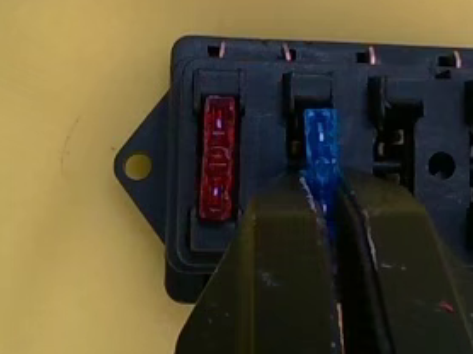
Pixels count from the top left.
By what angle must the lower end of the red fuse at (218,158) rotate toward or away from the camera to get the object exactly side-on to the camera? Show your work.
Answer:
Ends: lower (216,221); upper (220,95)
Axis, upper to lower (right, down, forward): [-0.02, 1.00, -0.04]
Result: turn it away from the camera by 4°
